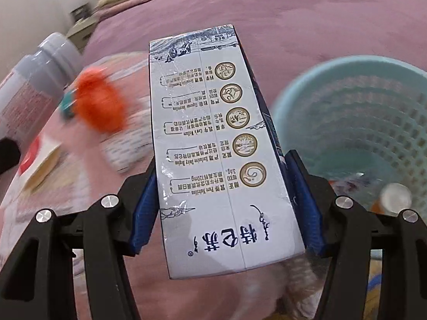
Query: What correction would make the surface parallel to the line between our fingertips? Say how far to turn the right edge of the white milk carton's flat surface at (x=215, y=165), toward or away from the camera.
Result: turn it away from the camera by 2 degrees
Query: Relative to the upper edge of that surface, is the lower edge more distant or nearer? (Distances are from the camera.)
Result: nearer
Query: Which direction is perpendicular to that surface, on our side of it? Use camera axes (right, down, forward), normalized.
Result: [-0.09, -0.32, -0.94]
